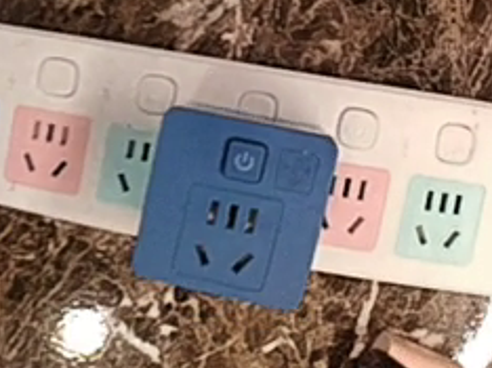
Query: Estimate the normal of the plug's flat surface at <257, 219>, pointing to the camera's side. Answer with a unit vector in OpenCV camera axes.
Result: x=-0.05, y=0.12, z=-0.99
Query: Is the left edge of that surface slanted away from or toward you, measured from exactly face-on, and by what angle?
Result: 2 deg away.
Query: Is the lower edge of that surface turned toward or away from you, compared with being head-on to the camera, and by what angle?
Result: 10 deg away.
